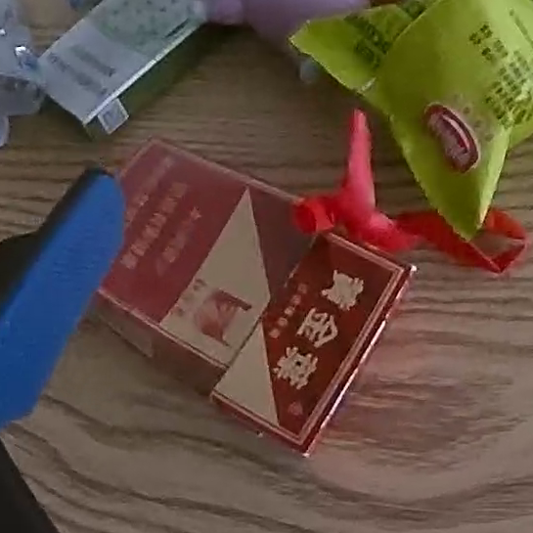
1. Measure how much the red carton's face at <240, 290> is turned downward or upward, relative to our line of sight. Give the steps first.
Normal (right, down, forward): (-0.22, -0.36, -0.90)
Result: 20 deg upward
